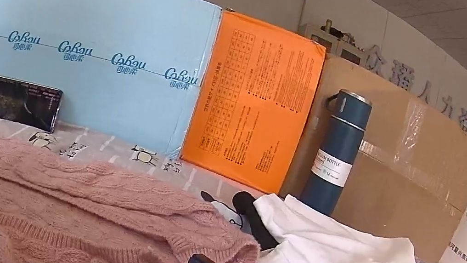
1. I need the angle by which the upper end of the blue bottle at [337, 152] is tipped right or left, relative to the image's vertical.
right by 21 deg
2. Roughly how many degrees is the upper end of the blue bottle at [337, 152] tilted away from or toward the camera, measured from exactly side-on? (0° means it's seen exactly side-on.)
toward by 4 deg
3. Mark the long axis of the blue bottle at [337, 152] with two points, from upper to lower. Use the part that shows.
[357, 94] and [313, 209]
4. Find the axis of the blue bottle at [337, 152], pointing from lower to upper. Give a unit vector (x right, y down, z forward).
(0.35, -0.93, -0.13)
